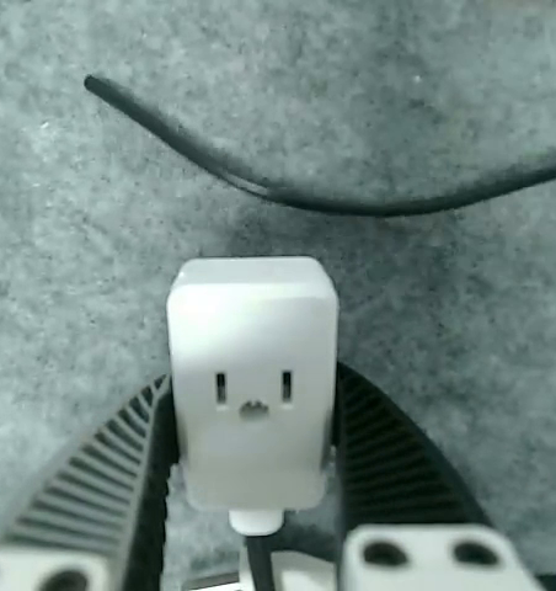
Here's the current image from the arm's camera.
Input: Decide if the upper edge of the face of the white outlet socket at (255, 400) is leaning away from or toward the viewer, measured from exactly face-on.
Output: Toward
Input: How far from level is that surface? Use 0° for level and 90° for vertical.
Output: 18 degrees
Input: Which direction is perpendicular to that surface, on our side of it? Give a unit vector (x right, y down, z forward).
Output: x=0.03, y=0.31, z=-0.95
